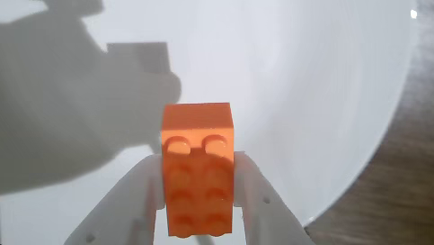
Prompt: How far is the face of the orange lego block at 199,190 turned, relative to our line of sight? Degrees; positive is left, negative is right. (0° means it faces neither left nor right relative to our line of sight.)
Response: -3

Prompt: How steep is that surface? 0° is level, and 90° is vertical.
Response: 5 degrees.

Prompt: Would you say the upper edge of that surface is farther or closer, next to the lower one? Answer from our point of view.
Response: Closer.

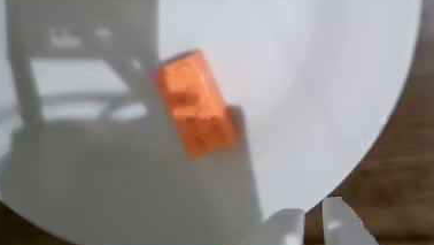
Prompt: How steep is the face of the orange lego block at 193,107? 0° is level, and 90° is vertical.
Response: 2 degrees.

